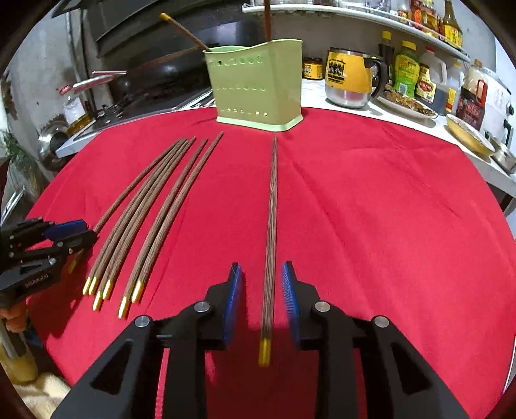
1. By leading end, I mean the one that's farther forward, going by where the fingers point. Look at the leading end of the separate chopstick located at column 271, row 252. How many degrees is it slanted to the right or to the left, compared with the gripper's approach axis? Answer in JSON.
{"direction": "right", "degrees": 5}
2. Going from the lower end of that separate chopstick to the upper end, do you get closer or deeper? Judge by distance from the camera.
Deeper.
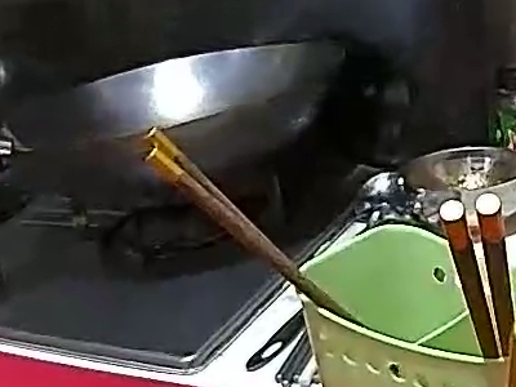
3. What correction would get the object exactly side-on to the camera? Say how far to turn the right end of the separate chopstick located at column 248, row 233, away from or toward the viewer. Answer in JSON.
{"turn": "toward", "degrees": 22}
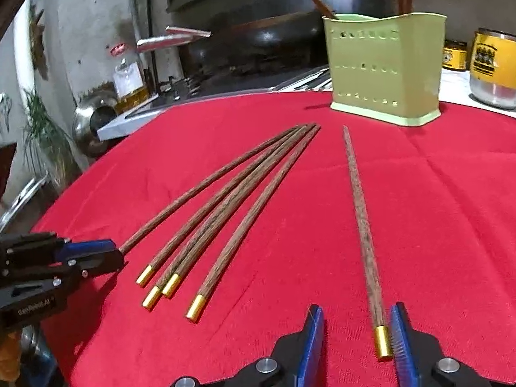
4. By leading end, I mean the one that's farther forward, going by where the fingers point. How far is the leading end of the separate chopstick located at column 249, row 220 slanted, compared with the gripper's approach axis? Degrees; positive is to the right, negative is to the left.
13
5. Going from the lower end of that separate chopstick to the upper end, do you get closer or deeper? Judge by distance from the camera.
Deeper.
